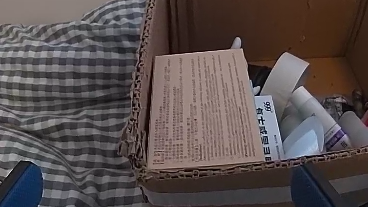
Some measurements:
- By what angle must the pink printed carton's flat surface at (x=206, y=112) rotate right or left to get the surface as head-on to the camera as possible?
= Turn it right by 4°.
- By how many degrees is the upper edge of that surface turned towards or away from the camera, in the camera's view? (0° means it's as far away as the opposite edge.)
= Away by 37°.
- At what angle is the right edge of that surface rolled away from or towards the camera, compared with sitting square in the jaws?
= Towards by 9°.
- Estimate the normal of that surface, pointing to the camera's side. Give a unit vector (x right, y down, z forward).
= [-0.11, -0.62, -0.78]
